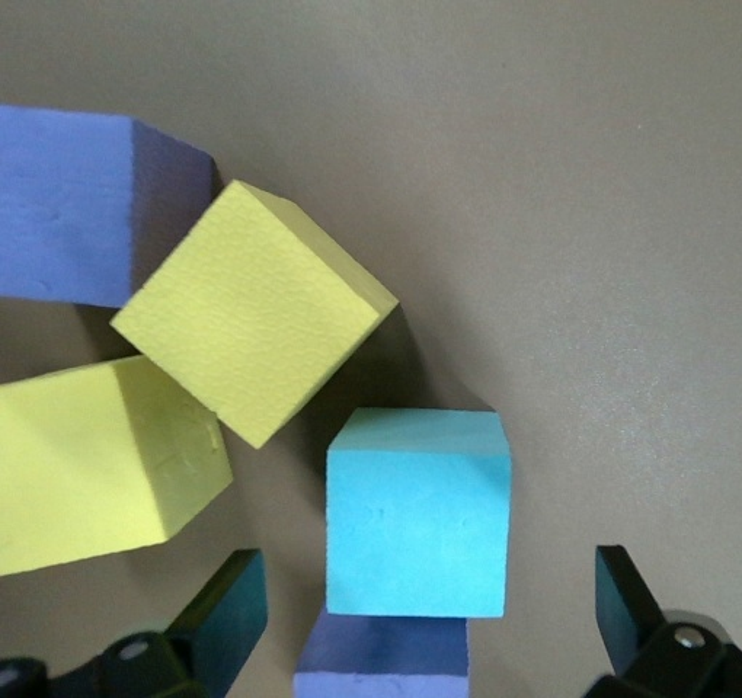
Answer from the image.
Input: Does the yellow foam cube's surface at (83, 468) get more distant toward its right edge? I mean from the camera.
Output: no
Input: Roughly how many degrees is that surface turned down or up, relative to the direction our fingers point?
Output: 3 deg down
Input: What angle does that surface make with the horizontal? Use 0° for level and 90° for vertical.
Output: 2 deg
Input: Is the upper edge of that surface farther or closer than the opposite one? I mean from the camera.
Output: closer
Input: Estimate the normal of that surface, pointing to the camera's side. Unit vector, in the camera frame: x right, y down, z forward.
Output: (-0.12, 0.16, -0.98)
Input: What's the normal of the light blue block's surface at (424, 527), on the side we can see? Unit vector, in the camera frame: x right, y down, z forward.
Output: (-0.14, 0.10, -0.98)
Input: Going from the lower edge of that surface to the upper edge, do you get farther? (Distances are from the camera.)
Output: no
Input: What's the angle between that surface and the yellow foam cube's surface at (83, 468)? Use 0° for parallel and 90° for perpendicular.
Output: 3 deg
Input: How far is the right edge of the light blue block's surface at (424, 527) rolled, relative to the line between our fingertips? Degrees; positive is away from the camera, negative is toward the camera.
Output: 1
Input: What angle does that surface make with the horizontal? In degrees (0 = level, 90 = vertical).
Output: 2 deg
